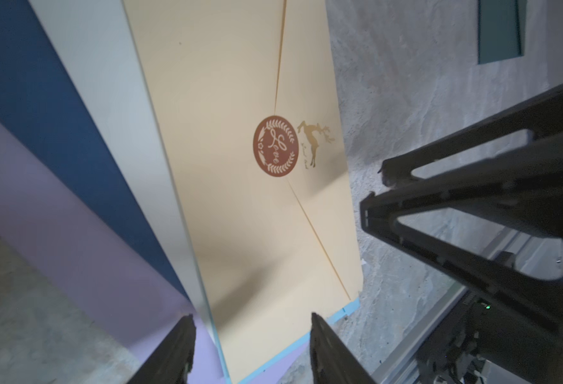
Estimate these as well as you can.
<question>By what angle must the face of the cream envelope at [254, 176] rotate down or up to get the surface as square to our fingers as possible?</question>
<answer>Turn it down by 19 degrees.</answer>
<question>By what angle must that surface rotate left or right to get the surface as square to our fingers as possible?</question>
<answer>Turn it left by 27 degrees.</answer>
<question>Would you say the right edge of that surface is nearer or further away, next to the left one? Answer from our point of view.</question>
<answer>Further away.</answer>
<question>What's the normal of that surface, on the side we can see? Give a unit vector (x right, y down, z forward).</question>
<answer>[0.55, 0.09, -0.83]</answer>
